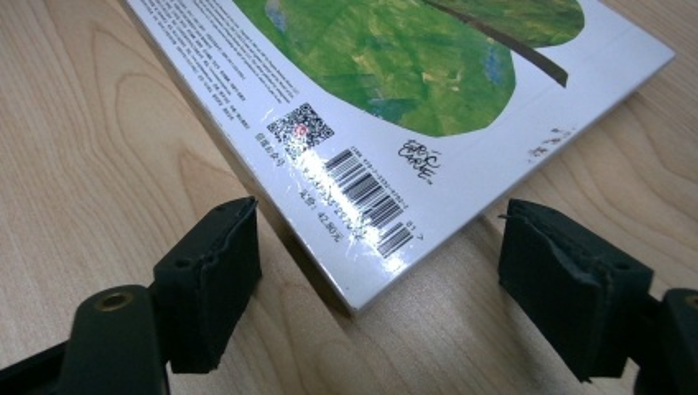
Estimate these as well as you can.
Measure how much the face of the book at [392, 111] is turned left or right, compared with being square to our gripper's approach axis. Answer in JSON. {"direction": "left", "degrees": 4}
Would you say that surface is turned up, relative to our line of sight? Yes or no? yes
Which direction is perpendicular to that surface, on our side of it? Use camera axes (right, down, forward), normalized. (-0.05, -0.35, -0.93)
